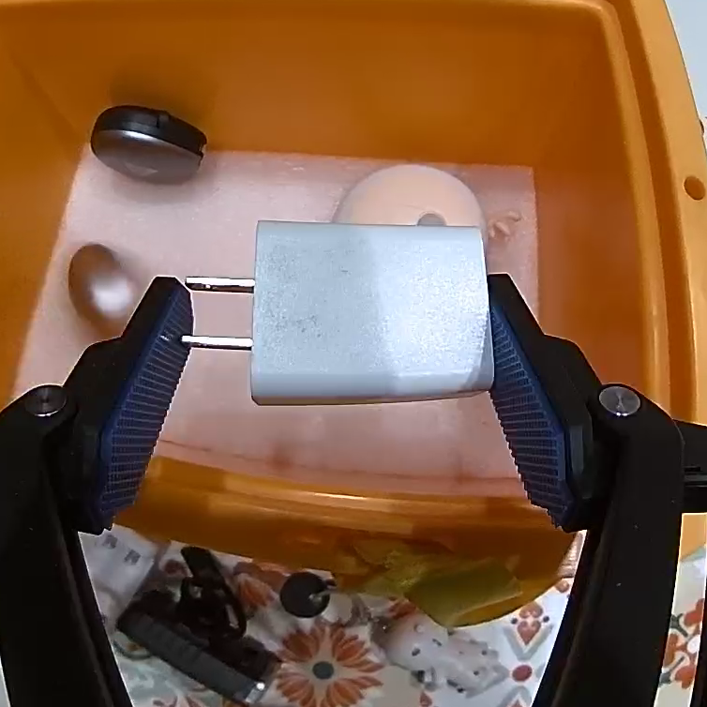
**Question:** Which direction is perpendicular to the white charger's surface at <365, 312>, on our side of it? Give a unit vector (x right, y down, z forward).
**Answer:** x=0.09, y=-0.13, z=-0.99

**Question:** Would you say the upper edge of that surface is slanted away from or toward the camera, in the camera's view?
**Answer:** away from the camera

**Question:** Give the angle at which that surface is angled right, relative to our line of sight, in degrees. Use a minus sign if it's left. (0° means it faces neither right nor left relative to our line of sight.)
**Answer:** 7

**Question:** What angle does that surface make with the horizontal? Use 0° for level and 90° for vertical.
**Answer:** 9°

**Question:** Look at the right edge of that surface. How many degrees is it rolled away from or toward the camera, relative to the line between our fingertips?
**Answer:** 3° away from the camera

